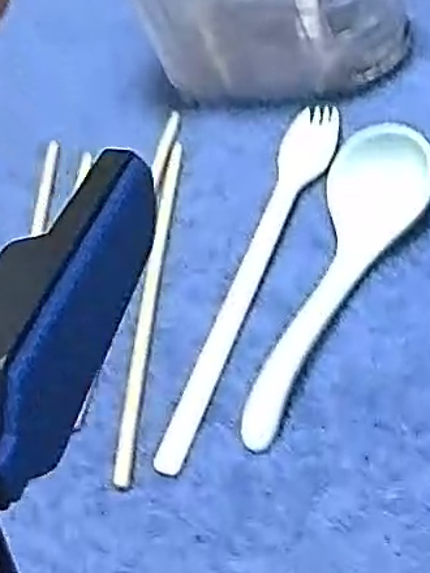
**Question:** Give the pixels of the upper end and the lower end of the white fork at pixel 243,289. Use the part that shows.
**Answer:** 326,103 and 161,473

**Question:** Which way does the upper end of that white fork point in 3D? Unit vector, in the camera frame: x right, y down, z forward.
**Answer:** x=0.39, y=-0.81, z=0.43

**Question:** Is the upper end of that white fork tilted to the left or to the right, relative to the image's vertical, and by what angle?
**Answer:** 24 degrees right.

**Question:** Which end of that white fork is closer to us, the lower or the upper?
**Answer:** Lower.

